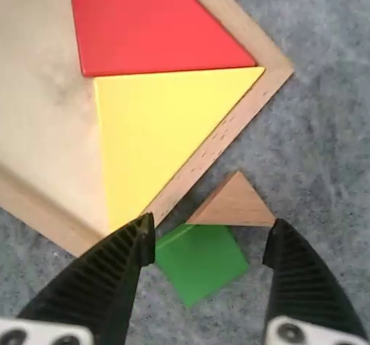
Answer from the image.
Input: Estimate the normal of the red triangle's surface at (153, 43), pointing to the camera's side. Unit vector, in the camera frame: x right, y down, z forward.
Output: (0.15, 0.19, -0.97)
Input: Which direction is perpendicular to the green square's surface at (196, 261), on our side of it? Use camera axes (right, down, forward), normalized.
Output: (0.17, 0.19, -0.97)
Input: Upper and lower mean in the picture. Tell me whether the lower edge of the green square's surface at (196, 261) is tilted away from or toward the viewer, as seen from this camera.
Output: away
